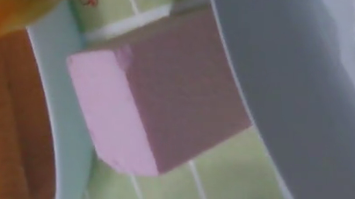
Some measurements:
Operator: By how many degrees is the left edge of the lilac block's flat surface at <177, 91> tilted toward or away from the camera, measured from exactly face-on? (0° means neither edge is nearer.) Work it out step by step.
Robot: Normal (right, down, forward): (0.48, 0.02, -0.88)
Result: toward the camera by 29 deg
